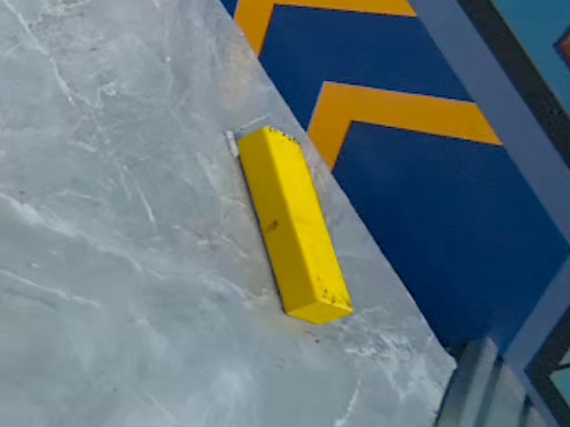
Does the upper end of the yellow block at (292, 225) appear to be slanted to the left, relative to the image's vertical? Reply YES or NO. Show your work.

Ends: upper (264, 127); lower (321, 324)
Result: YES

